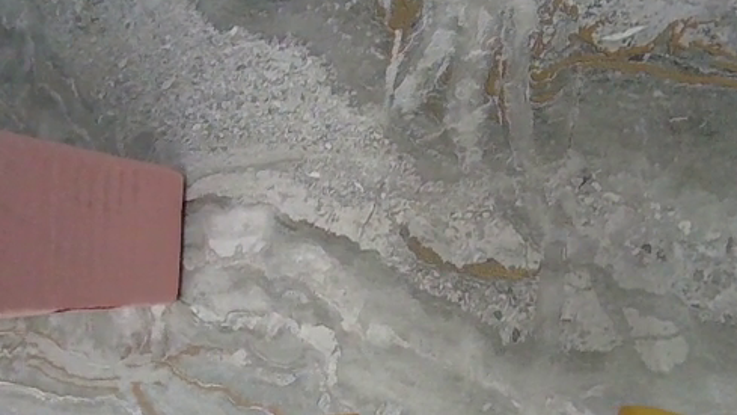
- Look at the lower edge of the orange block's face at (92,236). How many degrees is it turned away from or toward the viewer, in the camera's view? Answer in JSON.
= {"direction": "none", "degrees": 0}
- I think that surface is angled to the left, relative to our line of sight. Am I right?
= No.
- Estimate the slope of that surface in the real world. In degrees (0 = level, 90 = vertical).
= 89 degrees.
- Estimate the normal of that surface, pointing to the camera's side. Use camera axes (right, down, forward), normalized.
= (0.86, -0.03, -0.50)
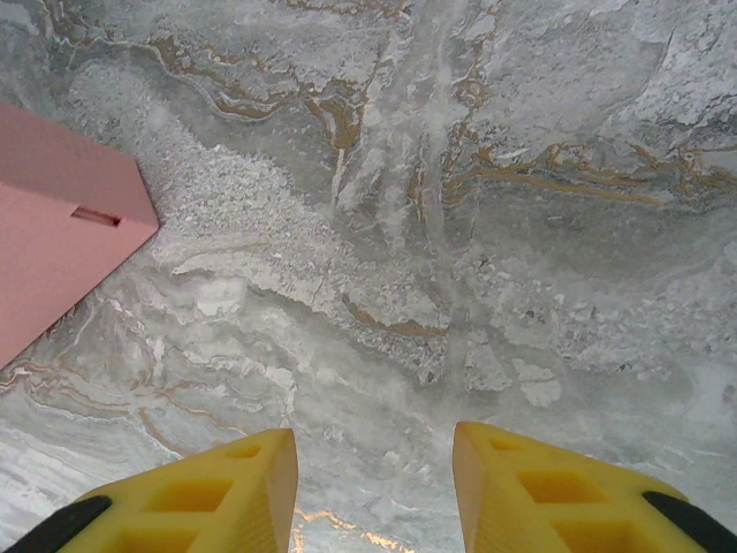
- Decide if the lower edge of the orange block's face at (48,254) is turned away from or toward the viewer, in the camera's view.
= Away.
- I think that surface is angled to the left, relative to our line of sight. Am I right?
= No.
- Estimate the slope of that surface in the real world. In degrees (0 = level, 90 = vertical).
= 86 degrees.
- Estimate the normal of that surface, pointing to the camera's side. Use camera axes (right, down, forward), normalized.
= (0.55, 0.81, -0.22)
